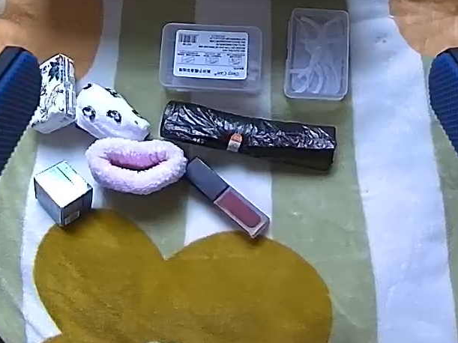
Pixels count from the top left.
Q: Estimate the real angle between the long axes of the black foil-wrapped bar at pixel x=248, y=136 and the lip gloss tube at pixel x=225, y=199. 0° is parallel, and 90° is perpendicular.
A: 32 degrees
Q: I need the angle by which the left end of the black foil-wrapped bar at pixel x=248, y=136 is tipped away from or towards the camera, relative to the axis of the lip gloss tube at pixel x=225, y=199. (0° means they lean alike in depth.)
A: 10 degrees towards
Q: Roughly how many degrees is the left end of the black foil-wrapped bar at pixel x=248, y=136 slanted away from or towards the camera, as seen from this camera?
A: 1 degree away
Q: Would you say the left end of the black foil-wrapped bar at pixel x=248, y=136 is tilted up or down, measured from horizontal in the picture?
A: up
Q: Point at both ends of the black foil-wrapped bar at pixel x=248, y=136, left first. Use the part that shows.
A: x=160, y=118 and x=337, y=150
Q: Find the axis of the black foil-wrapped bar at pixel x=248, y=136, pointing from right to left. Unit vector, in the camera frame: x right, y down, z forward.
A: [-0.98, -0.20, 0.04]
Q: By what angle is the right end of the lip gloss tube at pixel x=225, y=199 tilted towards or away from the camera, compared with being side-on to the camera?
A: 8 degrees towards
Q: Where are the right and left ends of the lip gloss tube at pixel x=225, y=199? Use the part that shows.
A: x=266, y=233 and x=186, y=163
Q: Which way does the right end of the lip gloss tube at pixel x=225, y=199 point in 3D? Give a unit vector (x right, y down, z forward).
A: [0.72, 0.67, -0.17]
